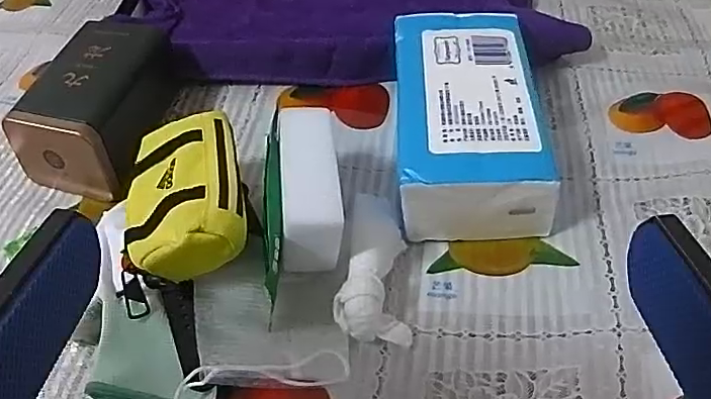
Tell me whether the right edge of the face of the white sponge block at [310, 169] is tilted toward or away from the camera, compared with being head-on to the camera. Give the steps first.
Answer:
Normal (right, down, forward): (-0.10, -0.52, -0.85)
Result: toward
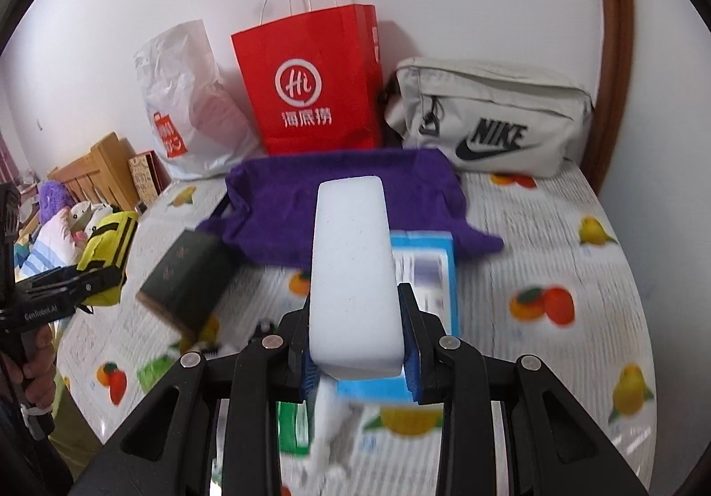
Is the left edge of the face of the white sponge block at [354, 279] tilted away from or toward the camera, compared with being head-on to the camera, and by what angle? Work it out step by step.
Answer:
Normal (right, down, forward): (-0.08, -0.54, -0.84)
Result: 5 deg away
